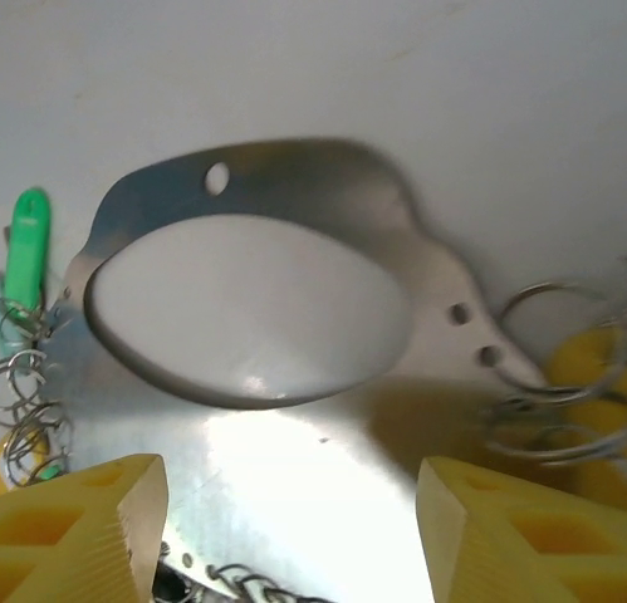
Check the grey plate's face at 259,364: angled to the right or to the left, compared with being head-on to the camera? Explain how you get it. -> Normal (right, down, forward): x=-0.51, y=0.05, z=-0.86
Result: to the left
